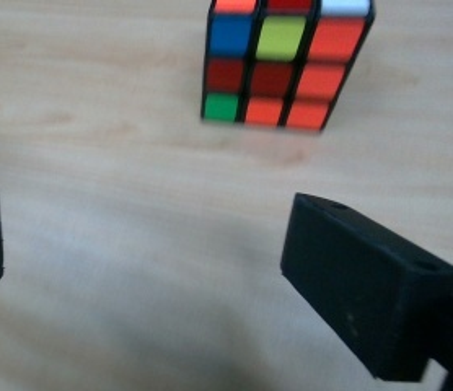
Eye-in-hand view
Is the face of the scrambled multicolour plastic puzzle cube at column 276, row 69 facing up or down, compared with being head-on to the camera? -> down
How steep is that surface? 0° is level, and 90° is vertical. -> 90 degrees
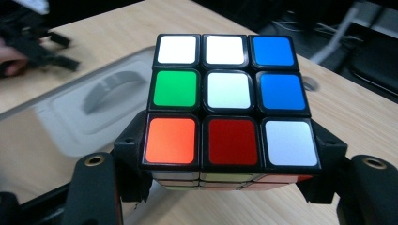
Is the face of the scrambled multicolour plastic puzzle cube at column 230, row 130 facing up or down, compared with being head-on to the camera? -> up
